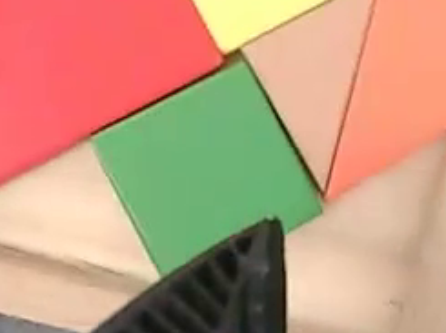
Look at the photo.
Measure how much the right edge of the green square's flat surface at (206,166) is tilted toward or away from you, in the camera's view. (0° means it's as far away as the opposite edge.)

3 deg toward

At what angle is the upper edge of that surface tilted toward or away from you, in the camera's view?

3 deg away

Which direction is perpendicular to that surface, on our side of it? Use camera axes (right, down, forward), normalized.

x=-0.03, y=-0.05, z=-1.00

